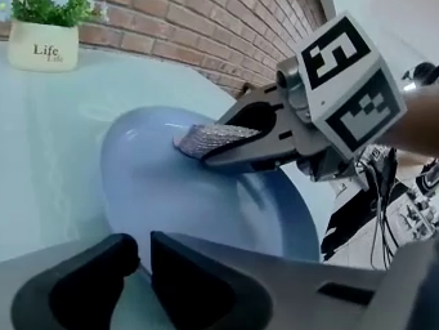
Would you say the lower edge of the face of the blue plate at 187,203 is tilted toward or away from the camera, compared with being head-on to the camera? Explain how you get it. Normal (right, down, forward): x=0.56, y=-0.66, z=-0.49
Result: toward
